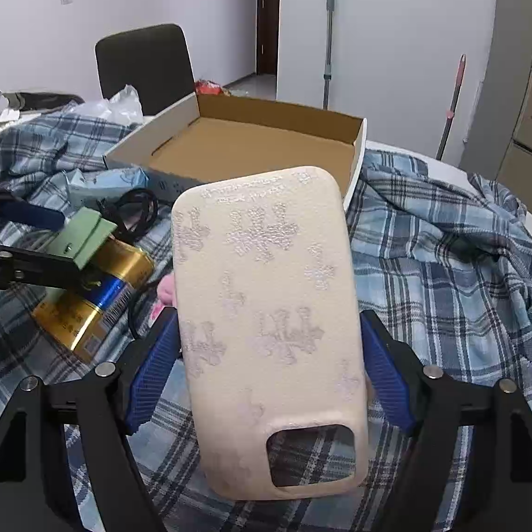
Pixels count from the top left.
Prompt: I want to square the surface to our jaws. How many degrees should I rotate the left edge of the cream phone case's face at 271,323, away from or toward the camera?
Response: Turn it 7 degrees toward the camera.

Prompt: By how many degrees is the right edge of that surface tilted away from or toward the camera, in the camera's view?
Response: 6 degrees toward.

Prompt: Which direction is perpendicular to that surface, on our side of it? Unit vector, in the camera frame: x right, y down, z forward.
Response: x=-0.12, y=-0.15, z=-0.98

